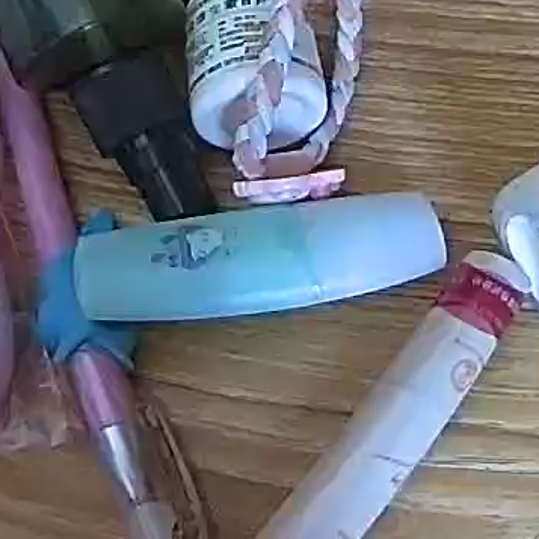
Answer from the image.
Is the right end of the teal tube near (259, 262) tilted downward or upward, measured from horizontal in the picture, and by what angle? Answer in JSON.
{"direction": "up", "degrees": 8}
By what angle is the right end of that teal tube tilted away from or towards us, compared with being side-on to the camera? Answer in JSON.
{"direction": "away", "degrees": 4}
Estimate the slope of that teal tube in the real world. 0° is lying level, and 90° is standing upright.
6°
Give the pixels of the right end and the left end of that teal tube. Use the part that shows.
(442, 229) and (75, 281)
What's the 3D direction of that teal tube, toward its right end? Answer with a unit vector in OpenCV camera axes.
[0.99, -0.15, 0.08]
